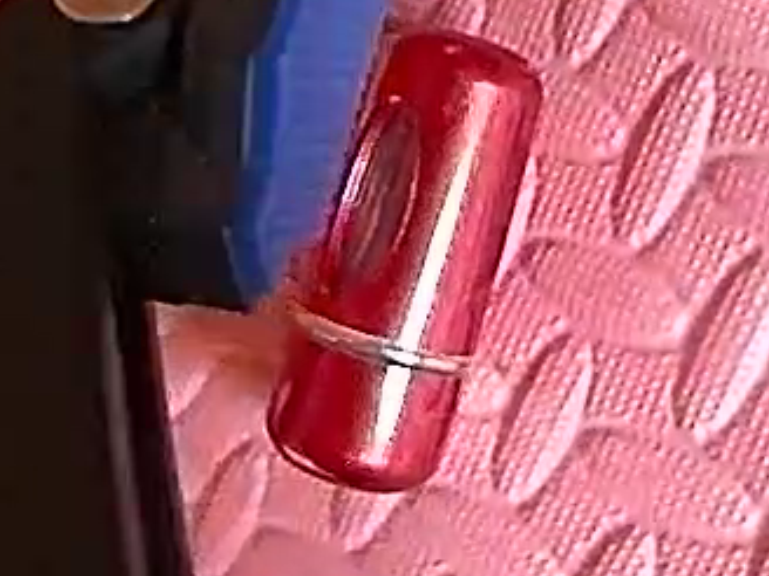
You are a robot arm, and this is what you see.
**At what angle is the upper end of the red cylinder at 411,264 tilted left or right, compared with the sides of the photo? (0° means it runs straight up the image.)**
Right by 17 deg.

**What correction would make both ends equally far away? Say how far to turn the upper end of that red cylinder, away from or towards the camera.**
Turn it away from the camera by 6 deg.

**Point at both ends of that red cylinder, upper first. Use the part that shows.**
481,36 and 342,487

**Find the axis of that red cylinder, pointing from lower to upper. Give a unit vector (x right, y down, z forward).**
[0.29, -0.95, -0.13]

